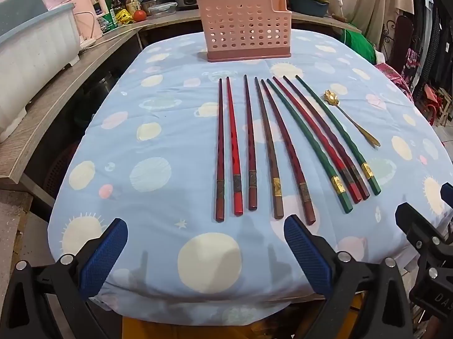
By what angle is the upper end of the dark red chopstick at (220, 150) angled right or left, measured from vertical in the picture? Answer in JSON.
{"direction": "none", "degrees": 0}
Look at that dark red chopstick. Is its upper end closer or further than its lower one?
Further
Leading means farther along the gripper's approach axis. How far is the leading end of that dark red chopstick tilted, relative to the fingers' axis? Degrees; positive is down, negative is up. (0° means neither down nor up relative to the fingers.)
-38
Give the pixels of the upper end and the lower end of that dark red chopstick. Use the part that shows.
(220, 78) and (219, 221)
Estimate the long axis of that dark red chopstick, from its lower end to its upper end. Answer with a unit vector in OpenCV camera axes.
x=-0.01, y=-0.82, z=0.57
